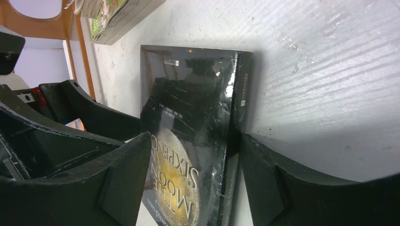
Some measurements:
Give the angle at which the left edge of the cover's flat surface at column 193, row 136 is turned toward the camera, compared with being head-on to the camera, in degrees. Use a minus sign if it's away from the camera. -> -53
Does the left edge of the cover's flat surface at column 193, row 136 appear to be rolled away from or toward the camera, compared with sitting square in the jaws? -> Away.
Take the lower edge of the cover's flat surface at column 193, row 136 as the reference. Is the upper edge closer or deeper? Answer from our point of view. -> Closer.
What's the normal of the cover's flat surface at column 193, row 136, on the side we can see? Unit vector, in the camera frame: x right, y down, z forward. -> [-0.77, 0.10, -0.63]
